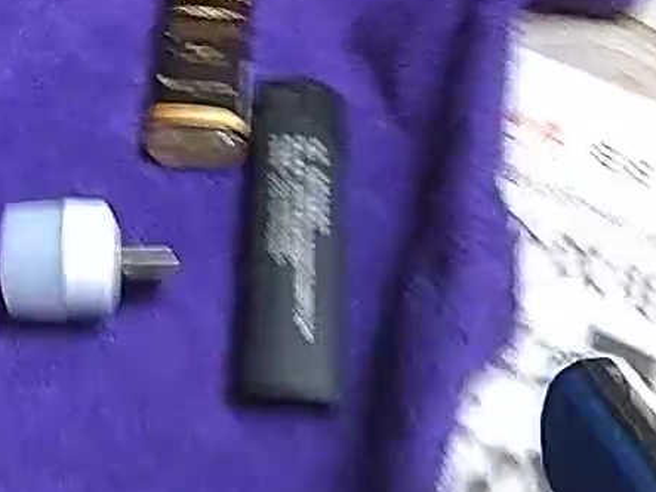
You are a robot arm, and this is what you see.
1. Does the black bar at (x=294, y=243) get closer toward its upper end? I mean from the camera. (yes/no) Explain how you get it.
Ends: upper (x=293, y=79); lower (x=291, y=408)
Axis, lower to upper (right, down, forward): x=-0.02, y=-0.87, z=0.49
Result: No.
